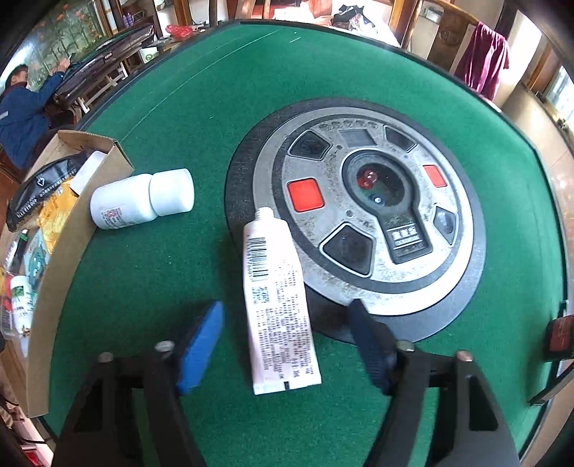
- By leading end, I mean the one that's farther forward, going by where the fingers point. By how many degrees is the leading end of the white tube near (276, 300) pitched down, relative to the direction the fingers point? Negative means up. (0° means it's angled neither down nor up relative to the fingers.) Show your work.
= Ends: upper (265, 207); lower (289, 391)
Axis, lower to upper (right, down, forward): (-0.14, -0.95, 0.27)
Fingers: (-0.01, -0.23, 0.97)
Result: -61
